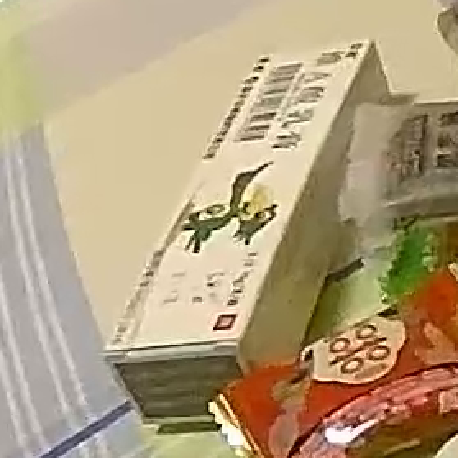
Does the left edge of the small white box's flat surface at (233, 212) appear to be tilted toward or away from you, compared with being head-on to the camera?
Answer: Away.
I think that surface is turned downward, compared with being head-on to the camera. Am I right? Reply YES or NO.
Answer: NO
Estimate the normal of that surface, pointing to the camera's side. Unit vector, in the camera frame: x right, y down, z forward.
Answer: (-0.35, -0.76, -0.54)
